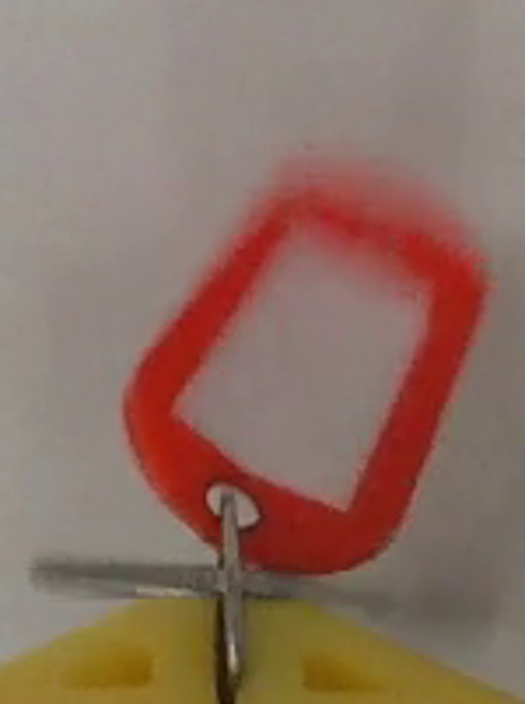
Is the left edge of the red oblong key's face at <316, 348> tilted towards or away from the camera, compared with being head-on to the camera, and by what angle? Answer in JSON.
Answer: {"direction": "none", "degrees": 0}
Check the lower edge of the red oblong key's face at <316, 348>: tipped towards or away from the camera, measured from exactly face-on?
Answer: Away.
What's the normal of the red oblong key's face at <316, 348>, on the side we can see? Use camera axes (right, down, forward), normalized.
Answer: (-0.04, 0.18, -0.98)
